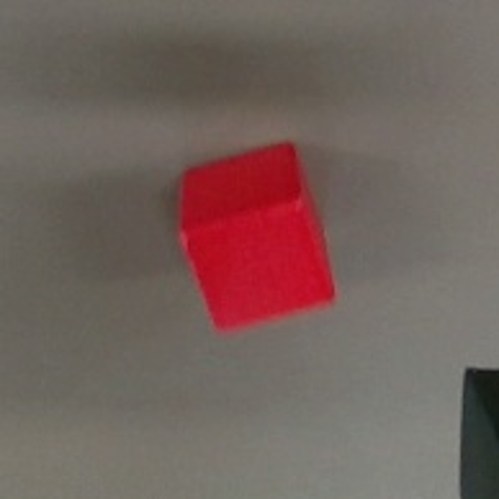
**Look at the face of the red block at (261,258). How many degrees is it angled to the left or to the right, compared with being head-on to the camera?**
3 degrees right.

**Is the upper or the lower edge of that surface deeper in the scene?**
Lower.

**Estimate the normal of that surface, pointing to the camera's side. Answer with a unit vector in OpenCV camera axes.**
[0.03, 0.54, -0.84]

